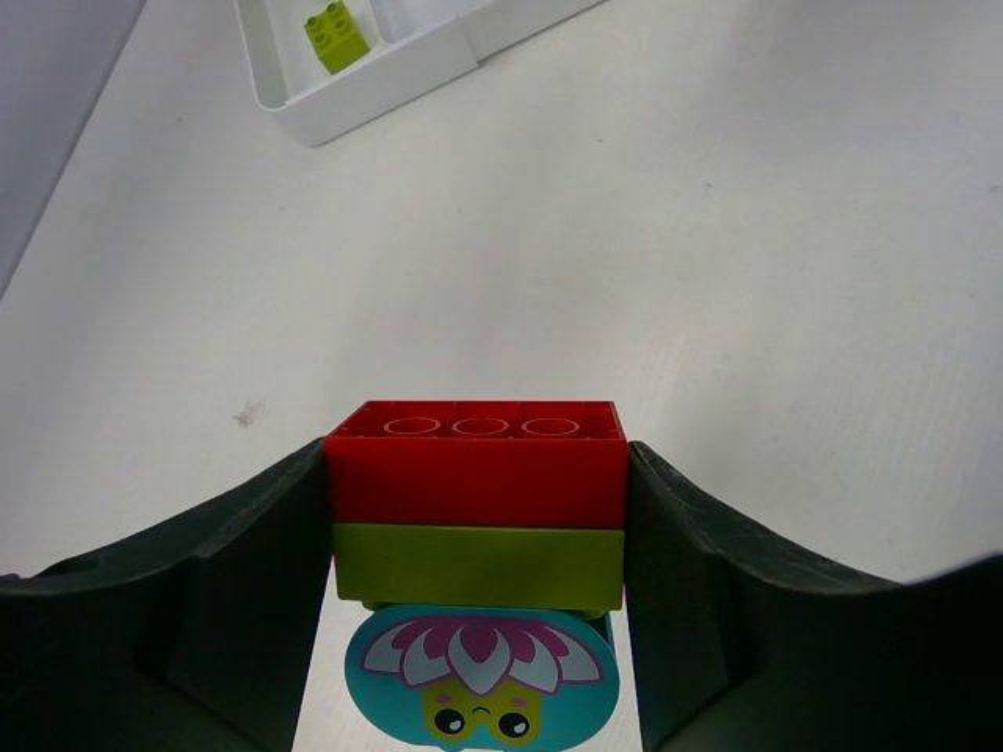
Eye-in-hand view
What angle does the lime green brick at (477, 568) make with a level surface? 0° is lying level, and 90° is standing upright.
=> 11 degrees.
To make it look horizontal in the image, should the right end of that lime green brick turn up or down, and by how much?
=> Turn it 2 degrees up.
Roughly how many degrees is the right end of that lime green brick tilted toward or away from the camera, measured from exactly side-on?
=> 7 degrees toward the camera.
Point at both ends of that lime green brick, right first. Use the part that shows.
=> (623, 573) and (330, 562)
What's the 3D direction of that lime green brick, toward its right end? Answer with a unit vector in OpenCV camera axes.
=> x=1.00, y=0.01, z=-0.09
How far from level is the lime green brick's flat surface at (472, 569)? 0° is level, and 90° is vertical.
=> 26 degrees.
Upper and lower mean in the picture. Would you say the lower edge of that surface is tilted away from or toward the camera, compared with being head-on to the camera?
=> Away from the camera.
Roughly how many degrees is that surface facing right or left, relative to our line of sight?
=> 9 degrees left.
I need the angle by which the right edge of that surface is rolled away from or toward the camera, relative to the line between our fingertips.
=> 5 degrees toward the camera.
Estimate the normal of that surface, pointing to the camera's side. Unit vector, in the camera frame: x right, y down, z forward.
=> x=-0.09, y=0.21, z=-0.97
